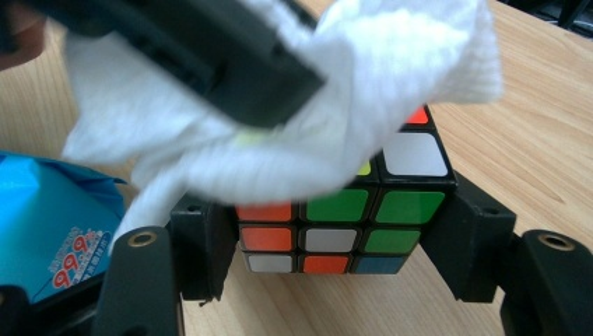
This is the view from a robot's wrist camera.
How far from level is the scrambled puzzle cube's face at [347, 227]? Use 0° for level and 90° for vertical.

80°

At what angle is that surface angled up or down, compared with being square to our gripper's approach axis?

26° down

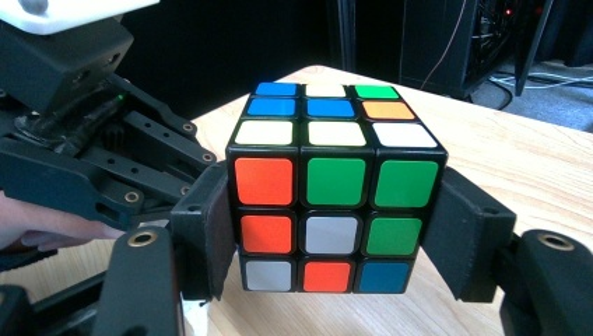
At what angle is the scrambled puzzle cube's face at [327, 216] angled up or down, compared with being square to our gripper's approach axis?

11° down

